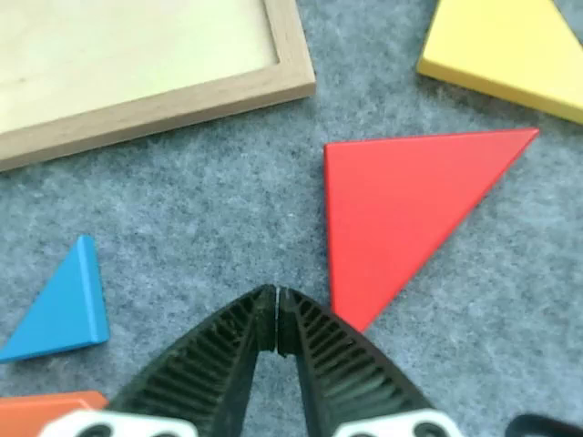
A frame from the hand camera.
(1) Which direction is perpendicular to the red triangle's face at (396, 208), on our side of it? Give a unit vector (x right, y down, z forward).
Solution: x=-0.11, y=-0.16, z=-0.98
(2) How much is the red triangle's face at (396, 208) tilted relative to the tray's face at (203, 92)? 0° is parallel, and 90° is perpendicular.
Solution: 3°
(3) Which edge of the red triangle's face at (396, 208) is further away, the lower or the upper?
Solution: the upper edge
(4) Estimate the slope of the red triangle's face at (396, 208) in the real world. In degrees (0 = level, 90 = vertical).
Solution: 3°
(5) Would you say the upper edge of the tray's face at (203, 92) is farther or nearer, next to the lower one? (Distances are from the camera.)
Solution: farther
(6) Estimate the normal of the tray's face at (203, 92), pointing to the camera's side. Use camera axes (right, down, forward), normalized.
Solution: x=-0.06, y=-0.17, z=-0.98
